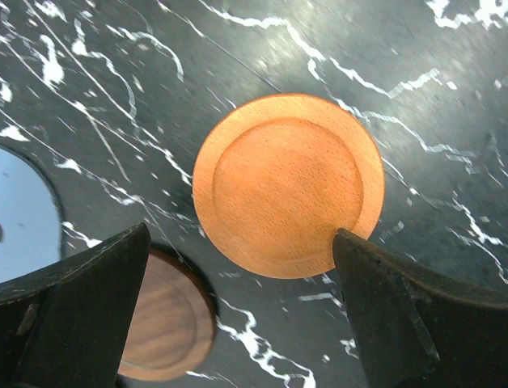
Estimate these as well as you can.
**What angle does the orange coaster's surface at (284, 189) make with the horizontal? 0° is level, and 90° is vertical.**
3 degrees

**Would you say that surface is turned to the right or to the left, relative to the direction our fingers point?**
left

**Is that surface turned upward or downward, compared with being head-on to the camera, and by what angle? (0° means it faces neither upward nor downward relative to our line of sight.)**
down by 16 degrees

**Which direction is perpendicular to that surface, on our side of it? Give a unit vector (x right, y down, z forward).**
x=-0.13, y=0.29, z=-0.95

